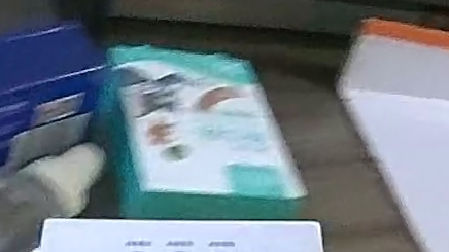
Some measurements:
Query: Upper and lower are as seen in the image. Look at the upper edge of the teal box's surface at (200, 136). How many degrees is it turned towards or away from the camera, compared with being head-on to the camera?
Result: 51° away
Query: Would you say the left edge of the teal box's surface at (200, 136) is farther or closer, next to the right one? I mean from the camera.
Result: closer
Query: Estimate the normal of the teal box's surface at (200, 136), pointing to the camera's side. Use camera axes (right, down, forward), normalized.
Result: [0.29, -0.75, -0.59]
